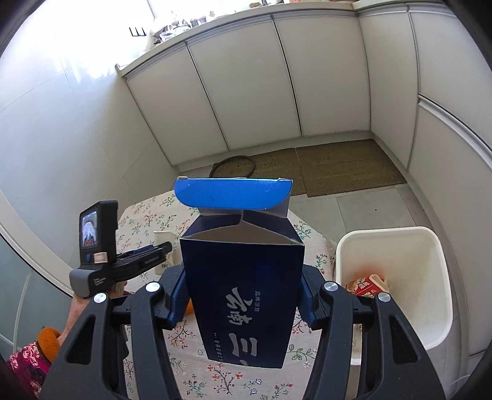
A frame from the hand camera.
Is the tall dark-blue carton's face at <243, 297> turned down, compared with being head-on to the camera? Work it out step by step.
Normal (right, down, forward): x=-0.13, y=0.16, z=-0.98
Result: yes
